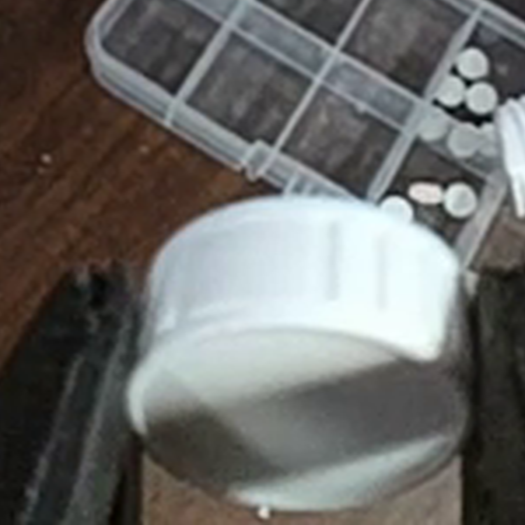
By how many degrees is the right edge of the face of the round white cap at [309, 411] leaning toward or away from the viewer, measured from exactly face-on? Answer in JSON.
{"direction": "toward", "degrees": 3}
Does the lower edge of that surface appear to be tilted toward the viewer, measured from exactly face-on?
No.
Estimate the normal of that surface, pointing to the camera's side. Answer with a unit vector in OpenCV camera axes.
(-0.07, 0.72, -0.69)
